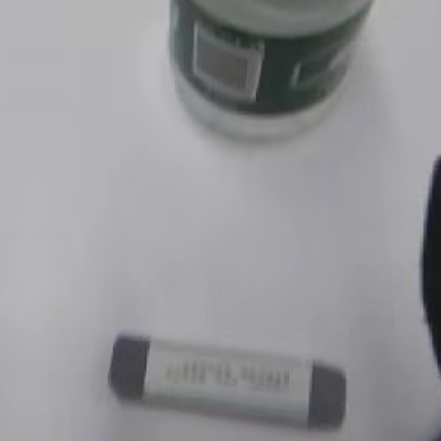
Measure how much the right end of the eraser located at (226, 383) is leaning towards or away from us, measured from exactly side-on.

Away by 2 deg

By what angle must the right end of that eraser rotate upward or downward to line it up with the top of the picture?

Turn it up by 8 deg

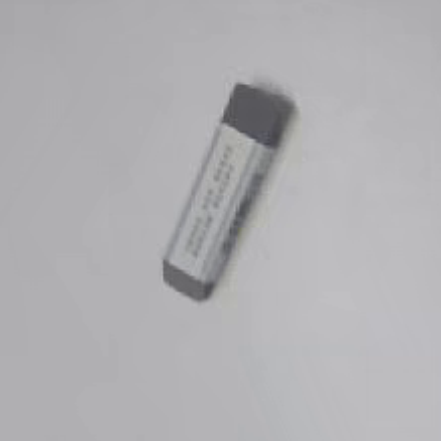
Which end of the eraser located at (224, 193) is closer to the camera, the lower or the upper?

Upper

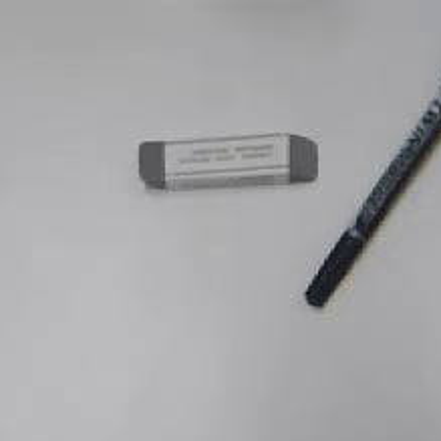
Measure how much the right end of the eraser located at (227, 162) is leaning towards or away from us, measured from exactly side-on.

Towards by 1 deg

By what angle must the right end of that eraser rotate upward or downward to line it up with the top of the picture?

Turn it down by 3 deg

